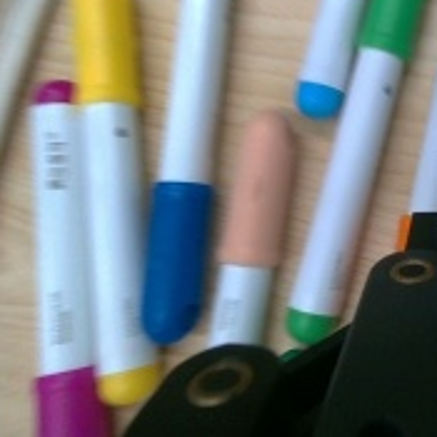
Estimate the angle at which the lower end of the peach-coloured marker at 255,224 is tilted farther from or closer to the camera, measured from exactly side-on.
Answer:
Farther from the camera by 2°.
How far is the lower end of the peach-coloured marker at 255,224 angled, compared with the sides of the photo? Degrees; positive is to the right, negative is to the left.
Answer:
-11
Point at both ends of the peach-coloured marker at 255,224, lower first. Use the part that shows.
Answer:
232,346 and 277,111
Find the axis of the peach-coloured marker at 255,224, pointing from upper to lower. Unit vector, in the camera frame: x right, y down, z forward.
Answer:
(-0.16, 0.99, 0.03)
